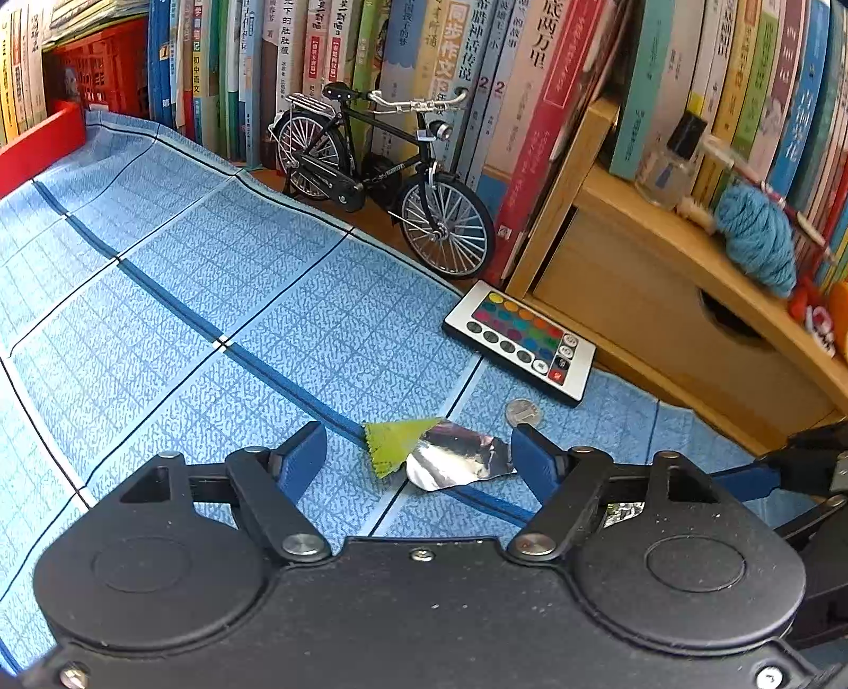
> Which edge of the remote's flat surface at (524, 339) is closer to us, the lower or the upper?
Lower.
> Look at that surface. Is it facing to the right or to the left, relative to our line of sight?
Right.
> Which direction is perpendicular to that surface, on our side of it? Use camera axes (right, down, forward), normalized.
(0.22, -0.64, -0.73)
